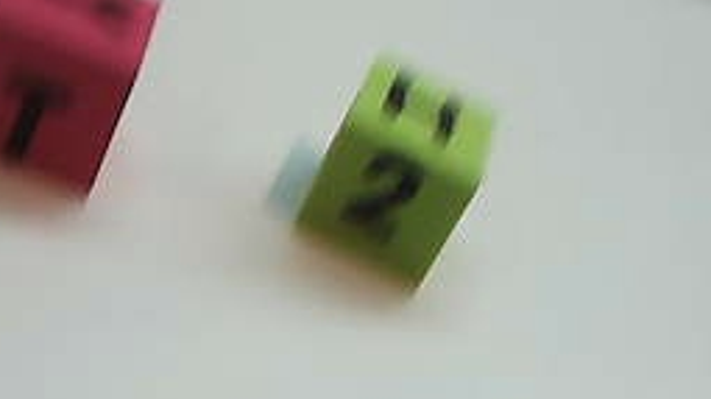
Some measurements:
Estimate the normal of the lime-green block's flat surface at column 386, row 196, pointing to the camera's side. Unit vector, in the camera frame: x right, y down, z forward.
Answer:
x=-0.22, y=0.49, z=-0.85
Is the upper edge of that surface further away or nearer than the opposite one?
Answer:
Nearer
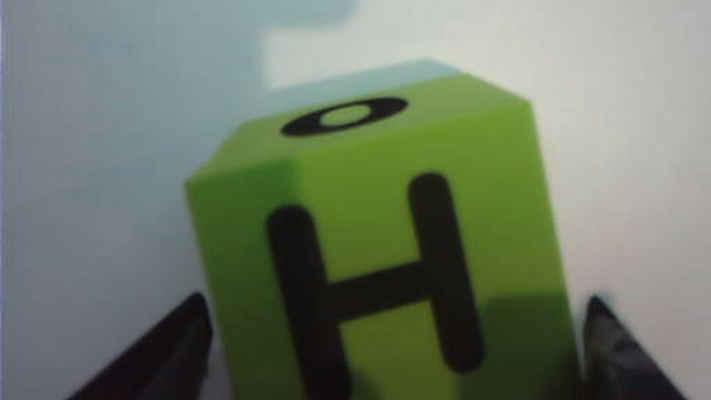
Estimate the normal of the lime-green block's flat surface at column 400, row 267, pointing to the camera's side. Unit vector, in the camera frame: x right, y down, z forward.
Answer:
x=-0.06, y=0.28, z=-0.96
